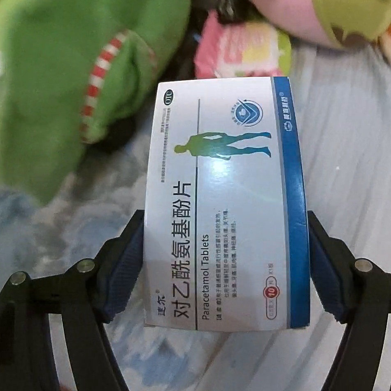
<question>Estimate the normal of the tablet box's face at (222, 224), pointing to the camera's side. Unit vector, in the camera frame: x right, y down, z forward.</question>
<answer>(-0.20, -0.19, -0.96)</answer>
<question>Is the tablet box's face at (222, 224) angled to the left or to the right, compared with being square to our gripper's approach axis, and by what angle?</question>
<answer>Left by 7 deg</answer>
